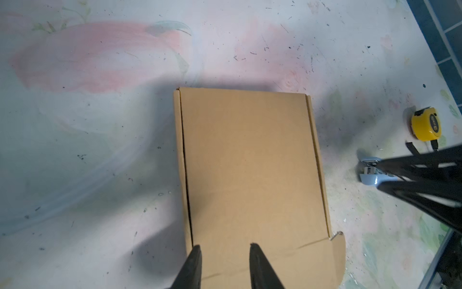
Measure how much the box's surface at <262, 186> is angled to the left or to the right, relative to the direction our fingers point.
Right by 22°
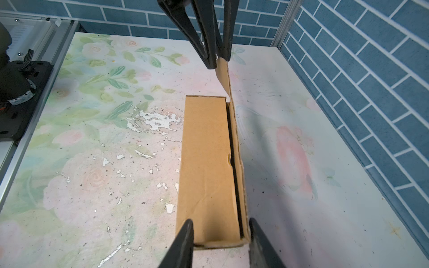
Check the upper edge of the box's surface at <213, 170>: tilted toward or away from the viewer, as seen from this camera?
Away
